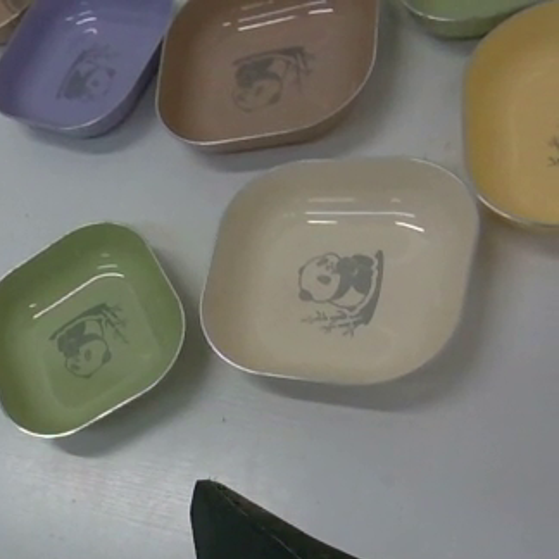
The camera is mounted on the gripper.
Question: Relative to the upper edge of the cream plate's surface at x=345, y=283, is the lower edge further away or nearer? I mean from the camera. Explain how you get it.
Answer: Normal (right, down, forward): [-0.16, -0.42, -0.89]
Result: Nearer

